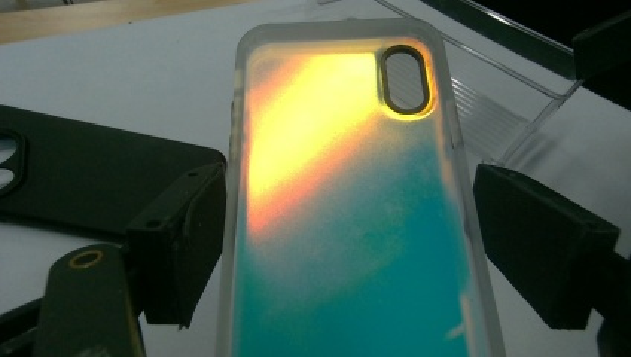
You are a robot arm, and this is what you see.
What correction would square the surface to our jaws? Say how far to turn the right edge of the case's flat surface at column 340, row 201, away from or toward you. turn it away from me by 2 degrees
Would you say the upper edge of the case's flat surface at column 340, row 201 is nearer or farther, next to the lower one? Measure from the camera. farther
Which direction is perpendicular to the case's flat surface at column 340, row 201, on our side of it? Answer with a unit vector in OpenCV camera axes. (-0.03, -0.34, -0.94)
